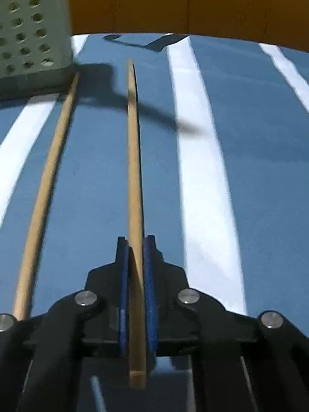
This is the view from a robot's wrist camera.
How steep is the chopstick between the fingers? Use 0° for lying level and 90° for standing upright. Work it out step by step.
Ends: lower (140, 388); upper (131, 59)
Axis, upper to lower (right, down, forward): [0.07, 0.81, -0.59]
Up: [0.03, -0.56, -0.82]
Result: 2 degrees
